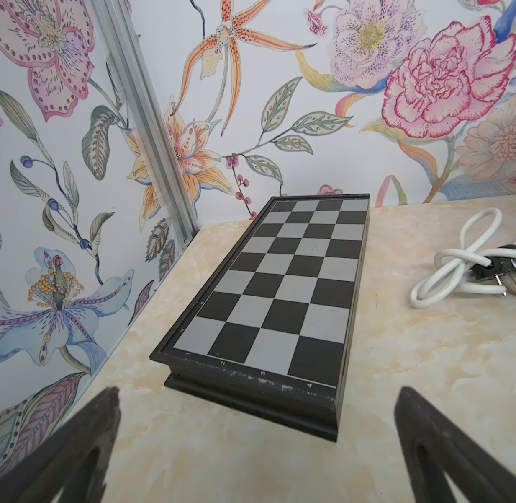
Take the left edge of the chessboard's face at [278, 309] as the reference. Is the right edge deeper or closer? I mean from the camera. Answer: Closer
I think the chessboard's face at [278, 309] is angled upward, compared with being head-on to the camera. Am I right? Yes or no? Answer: Yes
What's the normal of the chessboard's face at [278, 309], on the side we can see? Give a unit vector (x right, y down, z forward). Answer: x=-0.20, y=-0.83, z=-0.52
